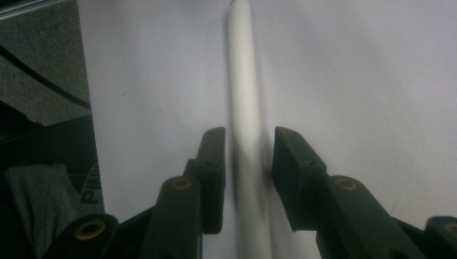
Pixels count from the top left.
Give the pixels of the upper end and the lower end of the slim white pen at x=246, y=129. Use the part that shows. x=237, y=0 and x=255, y=258
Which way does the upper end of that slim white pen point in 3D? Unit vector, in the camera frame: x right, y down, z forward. [-0.05, -0.97, 0.26]
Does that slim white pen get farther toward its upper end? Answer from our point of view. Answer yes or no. Yes.
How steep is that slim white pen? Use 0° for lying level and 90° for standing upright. 1°.
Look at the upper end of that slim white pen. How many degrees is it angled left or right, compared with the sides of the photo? Left by 4°.
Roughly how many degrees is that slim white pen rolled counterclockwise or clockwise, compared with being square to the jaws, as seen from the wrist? Counterclockwise by 3°.
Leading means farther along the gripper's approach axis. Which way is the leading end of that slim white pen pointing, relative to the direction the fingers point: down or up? Up.
